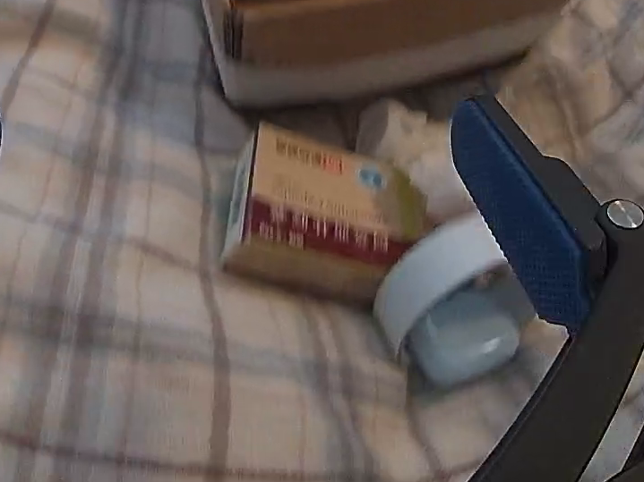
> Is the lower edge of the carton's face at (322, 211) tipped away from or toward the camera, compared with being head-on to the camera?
Toward the camera.
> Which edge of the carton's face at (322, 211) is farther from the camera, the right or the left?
The right edge.
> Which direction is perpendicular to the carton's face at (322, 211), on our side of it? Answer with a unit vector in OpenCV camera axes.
[0.47, -0.52, -0.71]
